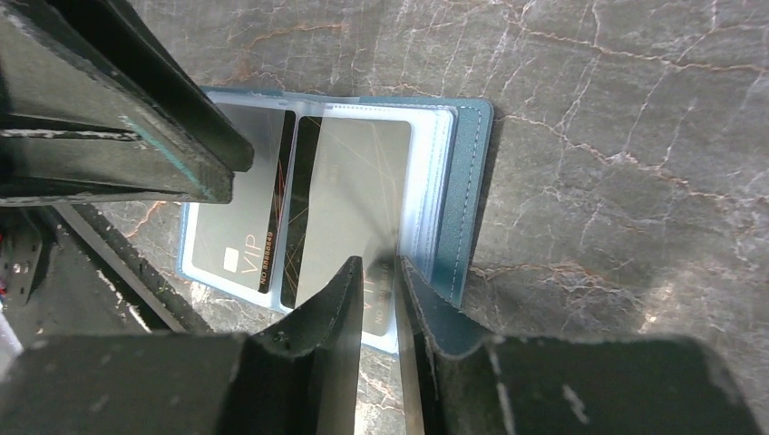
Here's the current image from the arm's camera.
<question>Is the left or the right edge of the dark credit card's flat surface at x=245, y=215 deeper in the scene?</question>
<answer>Left.</answer>
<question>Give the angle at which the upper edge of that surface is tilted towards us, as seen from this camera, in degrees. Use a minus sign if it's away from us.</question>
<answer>-2</answer>
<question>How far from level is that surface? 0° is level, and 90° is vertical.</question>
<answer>2 degrees.</answer>
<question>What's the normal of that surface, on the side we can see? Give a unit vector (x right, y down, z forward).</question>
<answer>[-0.51, -0.02, -0.86]</answer>
